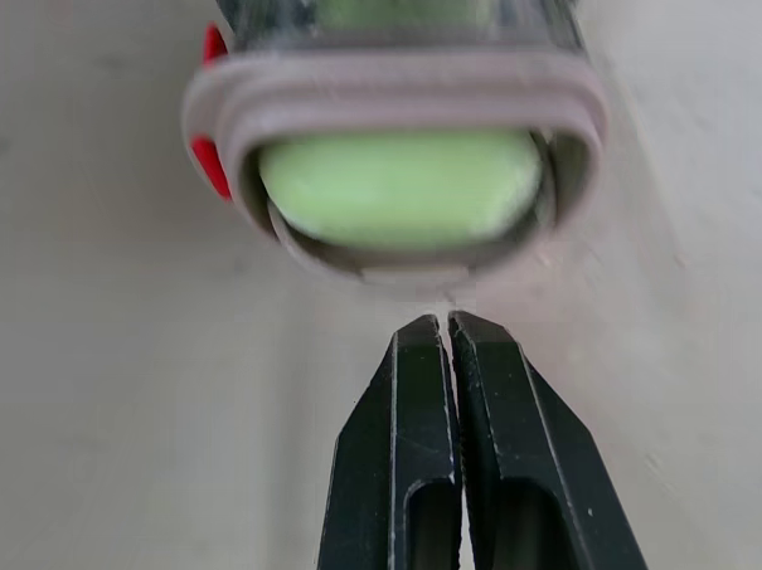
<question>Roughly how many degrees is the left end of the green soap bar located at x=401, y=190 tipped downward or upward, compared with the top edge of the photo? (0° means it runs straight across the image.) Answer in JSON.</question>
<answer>{"direction": "down", "degrees": 1}</answer>
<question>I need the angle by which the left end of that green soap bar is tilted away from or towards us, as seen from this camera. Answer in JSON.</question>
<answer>{"direction": "none", "degrees": 0}</answer>
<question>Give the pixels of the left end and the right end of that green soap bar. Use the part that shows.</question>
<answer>x=261, y=193 and x=541, y=187</answer>
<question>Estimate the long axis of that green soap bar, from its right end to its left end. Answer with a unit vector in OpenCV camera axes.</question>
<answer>(-1.00, 0.02, 0.04)</answer>
